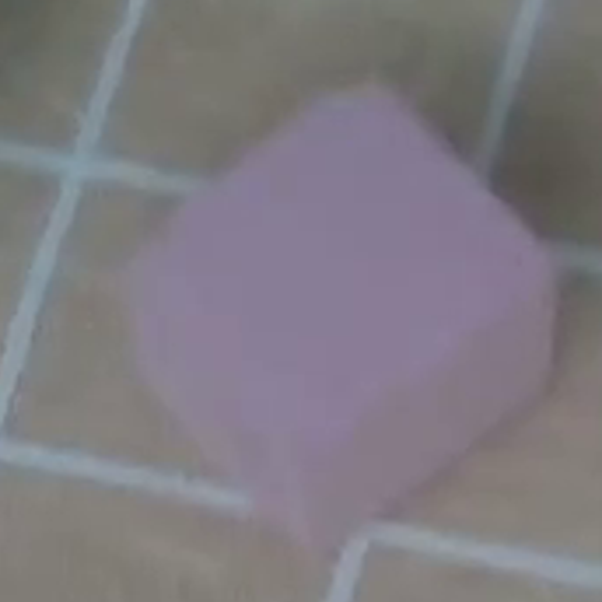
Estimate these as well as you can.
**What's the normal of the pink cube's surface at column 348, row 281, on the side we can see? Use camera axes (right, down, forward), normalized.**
(-0.05, -0.43, -0.90)

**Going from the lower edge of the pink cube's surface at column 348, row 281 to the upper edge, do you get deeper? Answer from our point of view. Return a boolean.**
True

